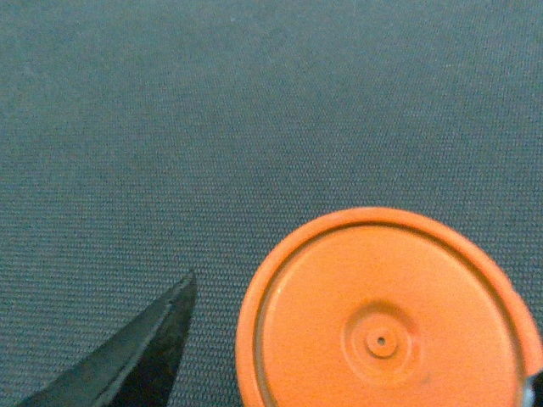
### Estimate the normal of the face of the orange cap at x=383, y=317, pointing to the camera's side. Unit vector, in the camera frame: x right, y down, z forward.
[-0.10, -0.32, -0.94]

